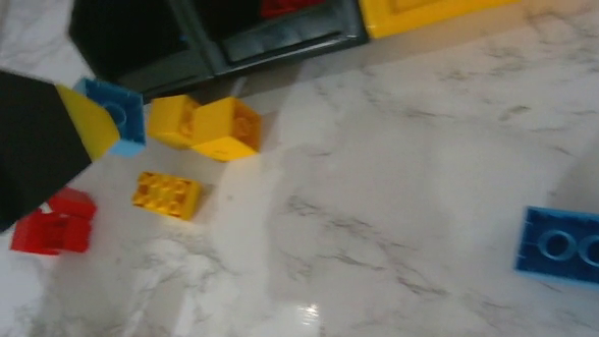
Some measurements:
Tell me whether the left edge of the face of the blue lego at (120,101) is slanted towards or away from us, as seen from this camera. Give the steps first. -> Normal (right, down, forward): (0.73, -0.08, -0.68)
Result: Towards us.
